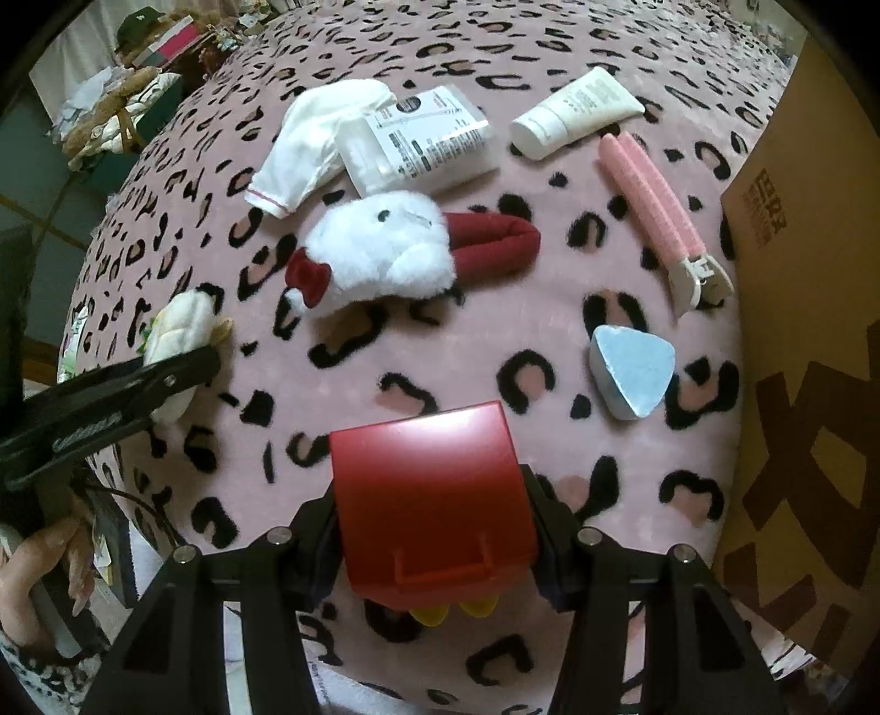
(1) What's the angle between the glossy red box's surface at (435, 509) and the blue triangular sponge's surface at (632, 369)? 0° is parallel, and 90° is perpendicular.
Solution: 2 degrees.
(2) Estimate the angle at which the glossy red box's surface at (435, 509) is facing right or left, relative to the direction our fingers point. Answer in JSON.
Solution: {"direction": "left", "degrees": 4}
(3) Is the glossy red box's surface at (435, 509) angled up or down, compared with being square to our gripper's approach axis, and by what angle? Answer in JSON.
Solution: {"direction": "up", "degrees": 38}
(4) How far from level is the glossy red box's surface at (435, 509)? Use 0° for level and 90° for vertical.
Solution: 18 degrees.
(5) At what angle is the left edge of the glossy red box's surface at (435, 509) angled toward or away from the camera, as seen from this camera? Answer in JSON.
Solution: {"direction": "away", "degrees": 2}
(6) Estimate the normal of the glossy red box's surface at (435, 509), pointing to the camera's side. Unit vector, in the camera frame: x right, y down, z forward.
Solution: [-0.03, -0.45, -0.89]
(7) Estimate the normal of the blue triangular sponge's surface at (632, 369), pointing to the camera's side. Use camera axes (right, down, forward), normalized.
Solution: [-0.06, -0.43, -0.90]
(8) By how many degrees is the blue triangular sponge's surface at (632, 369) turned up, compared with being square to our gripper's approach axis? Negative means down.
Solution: 37
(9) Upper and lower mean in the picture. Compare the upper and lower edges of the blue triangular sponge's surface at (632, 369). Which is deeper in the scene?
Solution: The upper edge.
